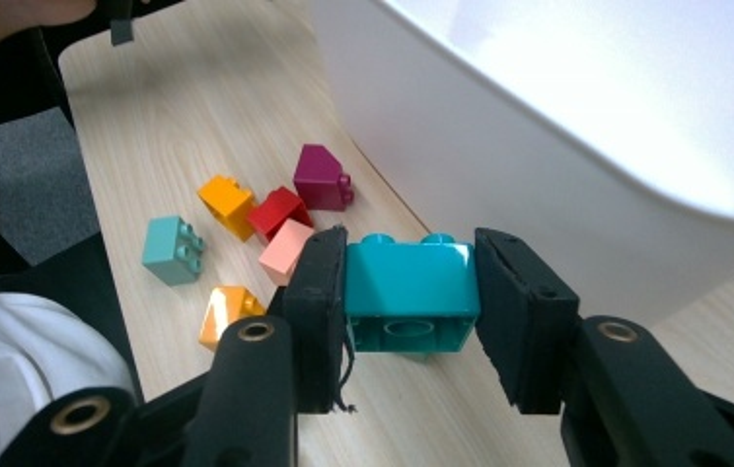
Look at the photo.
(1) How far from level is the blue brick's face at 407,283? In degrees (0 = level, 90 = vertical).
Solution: 6 deg
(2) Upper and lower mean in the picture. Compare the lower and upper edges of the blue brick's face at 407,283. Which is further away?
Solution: the upper edge
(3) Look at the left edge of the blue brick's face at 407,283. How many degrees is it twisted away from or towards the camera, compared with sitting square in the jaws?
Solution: 1 deg away from the camera
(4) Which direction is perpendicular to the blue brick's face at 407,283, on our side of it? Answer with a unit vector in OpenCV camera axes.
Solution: (-0.02, -0.47, -0.88)
